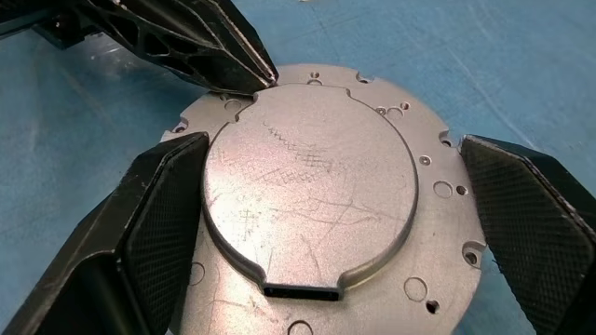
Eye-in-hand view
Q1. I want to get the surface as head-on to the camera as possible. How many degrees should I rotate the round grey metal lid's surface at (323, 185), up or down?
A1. turn it 31 degrees down

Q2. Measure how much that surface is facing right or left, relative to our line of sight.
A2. 4 degrees right

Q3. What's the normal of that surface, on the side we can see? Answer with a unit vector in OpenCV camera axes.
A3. (0.01, -0.55, -0.83)

